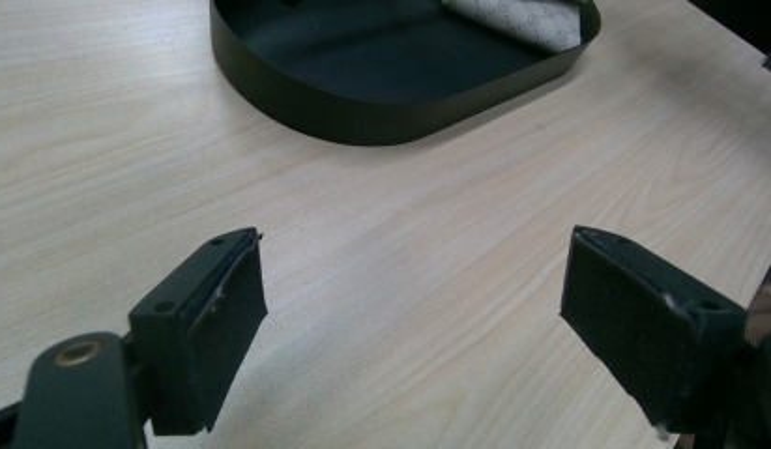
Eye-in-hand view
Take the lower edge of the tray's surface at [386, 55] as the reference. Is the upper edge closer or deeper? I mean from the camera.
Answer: deeper
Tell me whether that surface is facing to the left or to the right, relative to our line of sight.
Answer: right
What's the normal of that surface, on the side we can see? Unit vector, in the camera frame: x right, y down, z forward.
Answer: (0.30, -0.50, -0.81)
